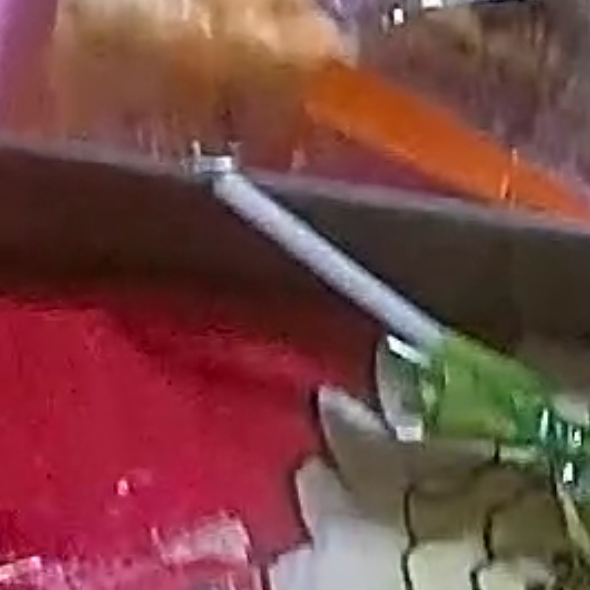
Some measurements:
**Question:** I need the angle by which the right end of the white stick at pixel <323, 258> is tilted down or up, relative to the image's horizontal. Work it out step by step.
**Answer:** Ends: right <440, 347>; left <205, 170>
Result: Down by 37 degrees

